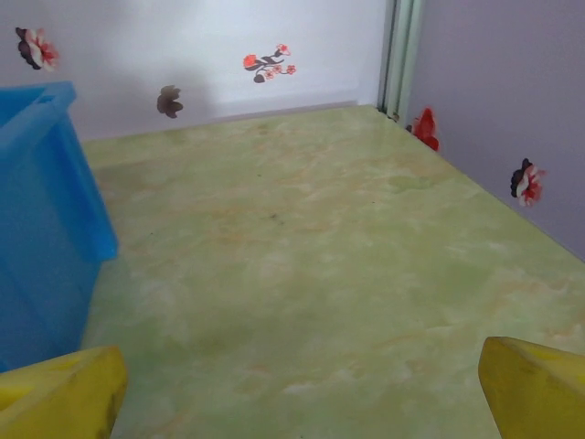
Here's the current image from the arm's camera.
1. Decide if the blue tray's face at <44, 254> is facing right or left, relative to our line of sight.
right
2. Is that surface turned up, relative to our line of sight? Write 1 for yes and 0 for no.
1
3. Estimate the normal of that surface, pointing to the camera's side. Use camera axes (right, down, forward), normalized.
[0.97, -0.12, 0.22]
